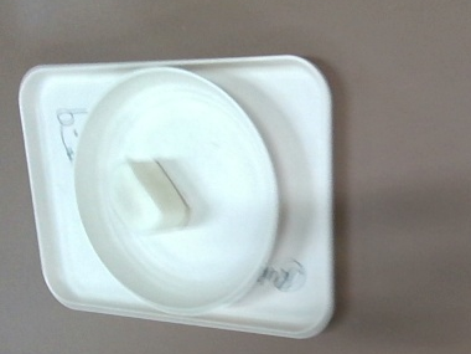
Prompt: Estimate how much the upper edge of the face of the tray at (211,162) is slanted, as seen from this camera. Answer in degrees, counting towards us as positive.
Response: 1

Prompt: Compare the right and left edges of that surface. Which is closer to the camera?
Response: The right edge.

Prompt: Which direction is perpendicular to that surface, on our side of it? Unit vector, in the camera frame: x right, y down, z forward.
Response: [-0.57, 0.03, -0.82]

